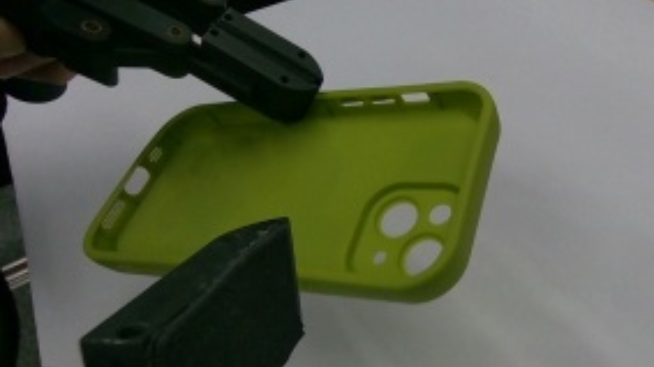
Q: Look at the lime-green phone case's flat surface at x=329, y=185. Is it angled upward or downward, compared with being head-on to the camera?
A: up
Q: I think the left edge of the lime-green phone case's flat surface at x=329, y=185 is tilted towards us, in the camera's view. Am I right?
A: no
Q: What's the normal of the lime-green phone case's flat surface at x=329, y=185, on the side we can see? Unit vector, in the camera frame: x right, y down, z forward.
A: (-0.53, -0.54, -0.66)
